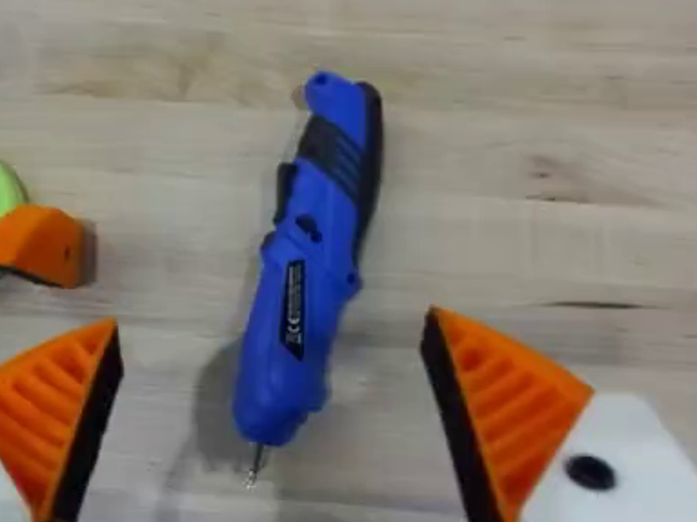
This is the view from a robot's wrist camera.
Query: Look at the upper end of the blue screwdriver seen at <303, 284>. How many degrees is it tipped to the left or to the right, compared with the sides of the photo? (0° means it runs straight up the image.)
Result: 15 deg right
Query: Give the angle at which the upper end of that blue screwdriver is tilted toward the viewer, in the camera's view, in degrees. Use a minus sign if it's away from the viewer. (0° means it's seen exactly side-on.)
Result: -11
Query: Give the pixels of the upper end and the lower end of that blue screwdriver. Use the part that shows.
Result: <360, 79> and <248, 484>
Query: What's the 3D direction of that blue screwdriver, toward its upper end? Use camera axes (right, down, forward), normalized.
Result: [0.24, -0.94, 0.22]
